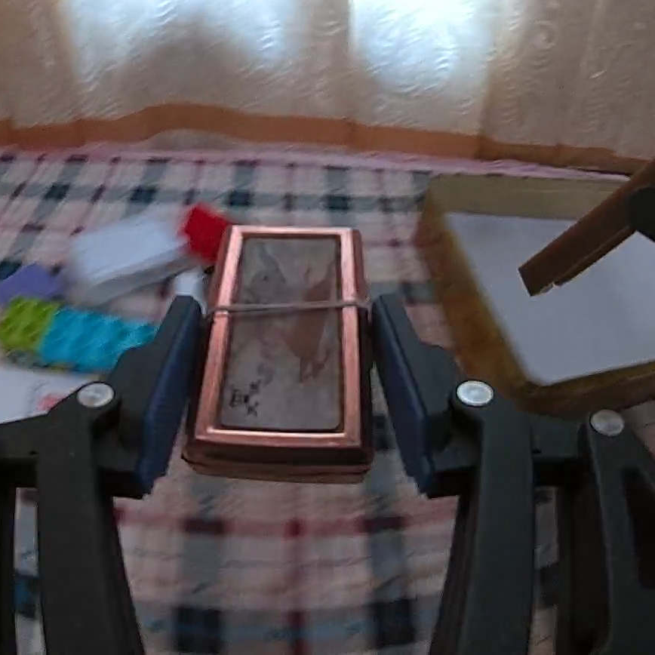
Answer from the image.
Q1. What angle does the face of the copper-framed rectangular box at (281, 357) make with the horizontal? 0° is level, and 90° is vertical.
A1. 7 degrees.

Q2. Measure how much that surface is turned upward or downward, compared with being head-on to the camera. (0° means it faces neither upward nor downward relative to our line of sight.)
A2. 30 degrees upward.

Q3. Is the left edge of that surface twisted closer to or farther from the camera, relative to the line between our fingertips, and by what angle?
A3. 3 degrees farther from the camera.

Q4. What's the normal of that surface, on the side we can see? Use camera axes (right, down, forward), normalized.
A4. x=0.03, y=-0.56, z=-0.83

